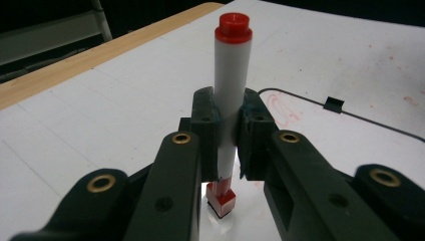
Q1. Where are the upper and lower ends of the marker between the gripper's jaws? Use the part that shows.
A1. 235,13 and 221,217

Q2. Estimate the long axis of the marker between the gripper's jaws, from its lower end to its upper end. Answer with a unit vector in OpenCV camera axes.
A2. [0.02, -0.85, -0.52]

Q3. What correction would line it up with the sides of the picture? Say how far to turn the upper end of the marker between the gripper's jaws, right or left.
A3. turn it 4° left

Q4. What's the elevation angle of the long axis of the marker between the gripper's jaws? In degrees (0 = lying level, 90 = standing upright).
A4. 78°

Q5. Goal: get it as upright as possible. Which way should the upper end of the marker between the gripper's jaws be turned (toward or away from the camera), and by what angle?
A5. turn it 12° toward the camera

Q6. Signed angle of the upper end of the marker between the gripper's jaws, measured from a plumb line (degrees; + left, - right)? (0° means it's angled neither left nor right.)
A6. -1

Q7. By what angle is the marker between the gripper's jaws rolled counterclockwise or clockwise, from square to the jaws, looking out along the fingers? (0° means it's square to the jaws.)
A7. 1° clockwise

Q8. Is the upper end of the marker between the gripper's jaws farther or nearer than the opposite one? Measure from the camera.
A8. nearer

